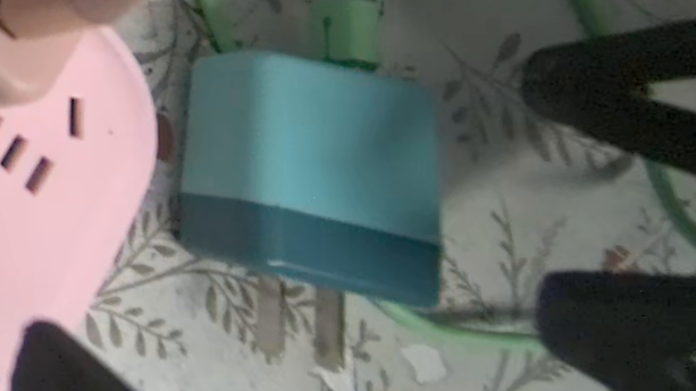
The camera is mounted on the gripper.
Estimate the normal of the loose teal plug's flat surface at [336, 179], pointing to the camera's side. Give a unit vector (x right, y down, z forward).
[0.66, -0.04, -0.75]
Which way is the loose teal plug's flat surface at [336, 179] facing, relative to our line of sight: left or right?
right
